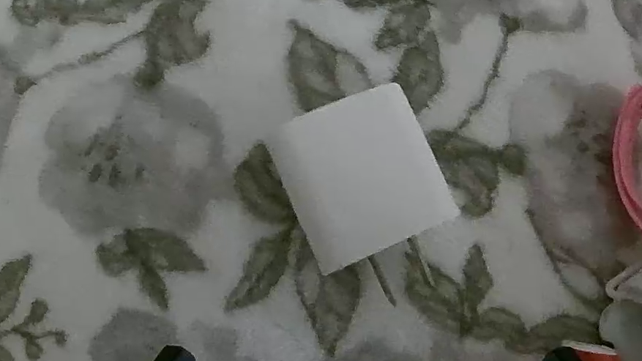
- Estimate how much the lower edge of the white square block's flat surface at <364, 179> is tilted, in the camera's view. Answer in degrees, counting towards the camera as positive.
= 12
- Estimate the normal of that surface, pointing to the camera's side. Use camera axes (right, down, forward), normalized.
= (0.02, -0.20, -0.98)
